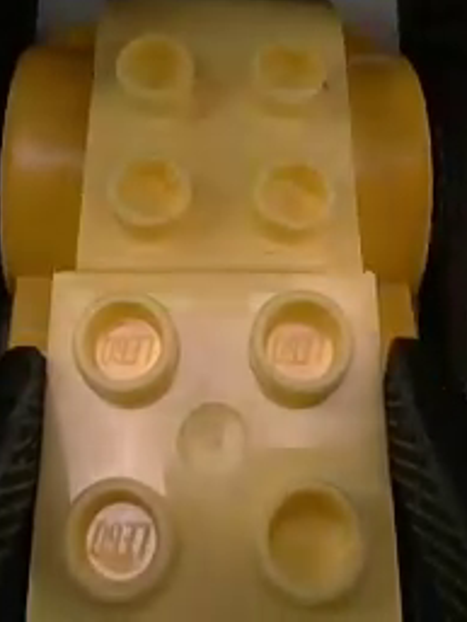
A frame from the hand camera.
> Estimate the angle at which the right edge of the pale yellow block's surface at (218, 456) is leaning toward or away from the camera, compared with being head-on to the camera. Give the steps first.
Normal (right, down, forward): x=-0.02, y=-0.24, z=-0.97
Result: 2 deg toward.
